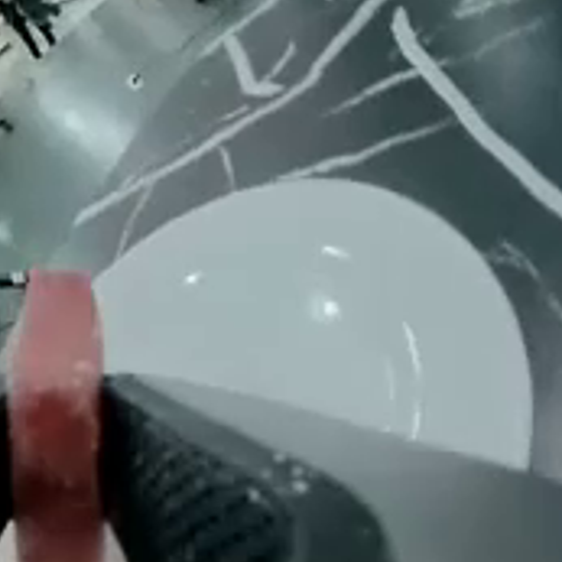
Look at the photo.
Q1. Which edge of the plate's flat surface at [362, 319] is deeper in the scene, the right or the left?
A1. The left edge

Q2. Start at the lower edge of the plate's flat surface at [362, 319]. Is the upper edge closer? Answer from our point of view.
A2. No

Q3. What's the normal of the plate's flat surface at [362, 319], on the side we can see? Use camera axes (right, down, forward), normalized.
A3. x=-0.47, y=-0.52, z=-0.72

